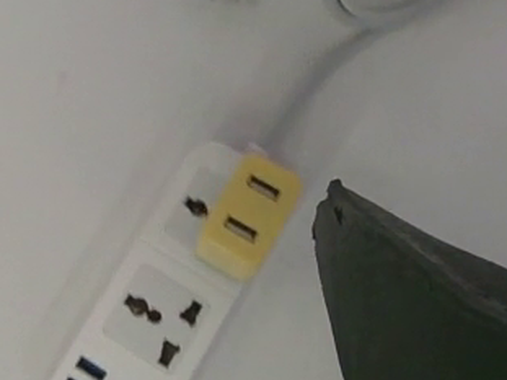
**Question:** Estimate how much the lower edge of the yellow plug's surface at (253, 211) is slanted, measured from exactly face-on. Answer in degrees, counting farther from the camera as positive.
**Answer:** -15

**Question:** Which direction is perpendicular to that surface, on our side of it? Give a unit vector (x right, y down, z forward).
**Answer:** [0.07, -0.29, -0.95]

